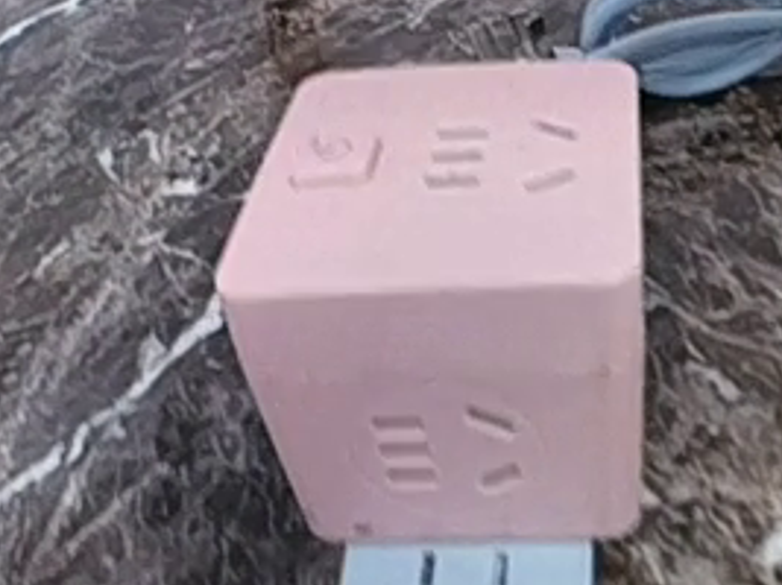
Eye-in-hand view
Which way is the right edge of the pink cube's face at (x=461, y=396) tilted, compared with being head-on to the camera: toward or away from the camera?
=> toward
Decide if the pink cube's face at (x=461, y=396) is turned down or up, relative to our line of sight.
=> down
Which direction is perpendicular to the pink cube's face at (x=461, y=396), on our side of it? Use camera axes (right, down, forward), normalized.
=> (-0.16, 0.66, -0.73)
